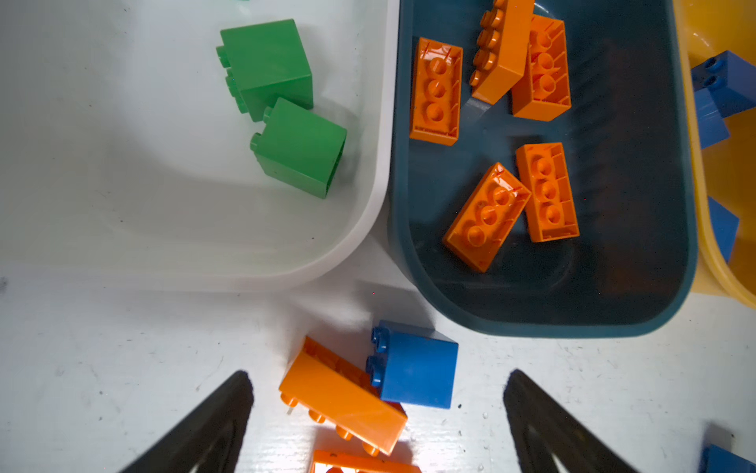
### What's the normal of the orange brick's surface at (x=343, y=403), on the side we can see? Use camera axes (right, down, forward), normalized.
x=0.20, y=-0.10, z=-0.97

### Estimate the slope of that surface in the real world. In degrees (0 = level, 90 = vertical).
1°

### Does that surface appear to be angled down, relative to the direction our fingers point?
No

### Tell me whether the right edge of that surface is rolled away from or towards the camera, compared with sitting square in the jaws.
Away

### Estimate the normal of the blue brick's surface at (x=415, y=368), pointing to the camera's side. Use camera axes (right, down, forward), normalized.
x=0.17, y=-0.10, z=-0.98

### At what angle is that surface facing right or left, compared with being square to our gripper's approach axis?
Right by 11°

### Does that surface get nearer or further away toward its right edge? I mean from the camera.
Further away

